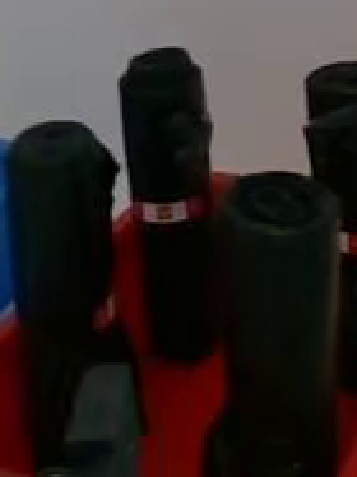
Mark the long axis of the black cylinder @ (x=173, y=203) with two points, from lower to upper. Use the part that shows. (x=183, y=361) and (x=163, y=49)
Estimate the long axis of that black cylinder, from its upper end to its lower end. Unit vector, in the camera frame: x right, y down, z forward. x=0.06, y=0.85, z=0.52
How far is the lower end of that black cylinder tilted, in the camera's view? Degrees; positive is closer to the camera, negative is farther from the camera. -30
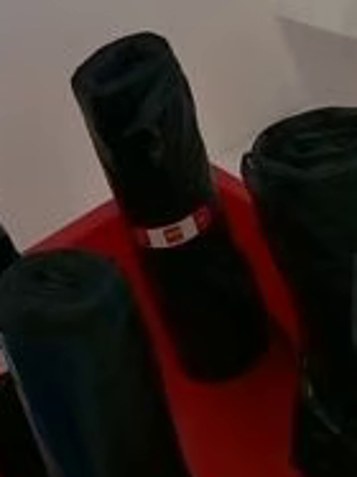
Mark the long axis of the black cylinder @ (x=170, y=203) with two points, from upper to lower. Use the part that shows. (x=111, y=42) and (x=233, y=375)
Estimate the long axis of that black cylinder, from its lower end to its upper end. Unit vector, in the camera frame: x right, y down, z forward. x=-0.28, y=-0.75, z=-0.61
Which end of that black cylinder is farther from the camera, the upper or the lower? Lower.
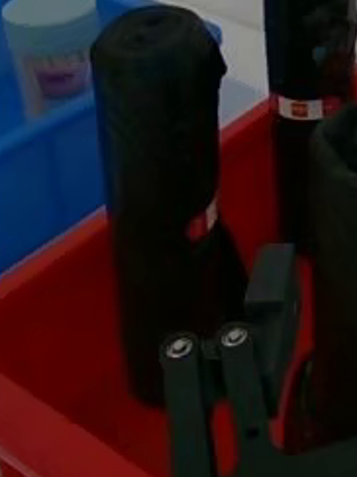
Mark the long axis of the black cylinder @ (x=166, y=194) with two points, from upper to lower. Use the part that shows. (x=146, y=6) and (x=188, y=397)
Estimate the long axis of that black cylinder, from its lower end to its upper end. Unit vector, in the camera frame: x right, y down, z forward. x=-0.10, y=-0.73, z=-0.67
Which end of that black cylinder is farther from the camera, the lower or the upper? Lower.
